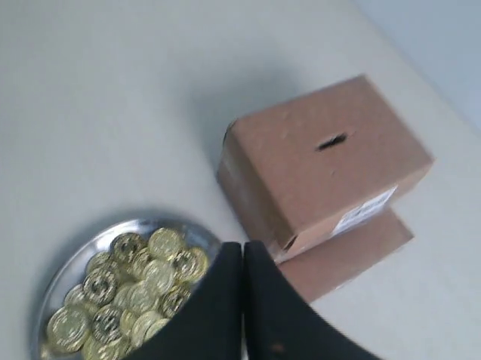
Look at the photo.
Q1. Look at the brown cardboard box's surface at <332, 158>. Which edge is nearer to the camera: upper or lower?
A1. the lower edge

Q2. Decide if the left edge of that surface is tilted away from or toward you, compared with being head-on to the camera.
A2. toward me

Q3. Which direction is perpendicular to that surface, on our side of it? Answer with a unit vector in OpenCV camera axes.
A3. (0.20, -0.47, -0.86)

